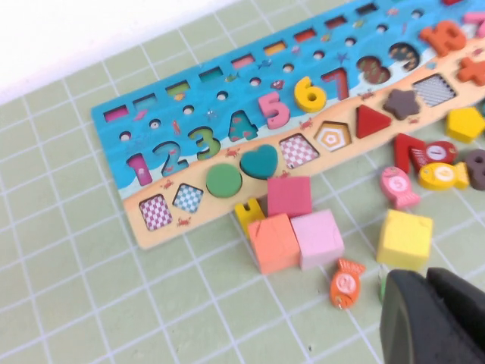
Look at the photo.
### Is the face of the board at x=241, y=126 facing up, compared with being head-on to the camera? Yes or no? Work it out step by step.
Normal (right, down, forward): (-0.09, -0.46, -0.88)
Result: yes

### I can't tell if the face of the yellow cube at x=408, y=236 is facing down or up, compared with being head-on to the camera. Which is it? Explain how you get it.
Normal (right, down, forward): (-0.12, -0.47, -0.87)
Result: up

